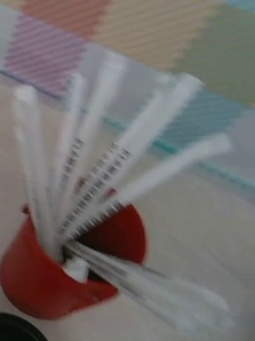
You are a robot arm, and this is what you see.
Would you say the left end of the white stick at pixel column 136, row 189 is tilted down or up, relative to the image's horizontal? Down.
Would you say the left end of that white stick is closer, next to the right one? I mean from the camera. No.
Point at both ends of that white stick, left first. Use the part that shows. column 62, row 236 and column 224, row 133
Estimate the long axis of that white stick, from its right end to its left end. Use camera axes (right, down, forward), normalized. x=-0.78, y=0.58, z=0.25
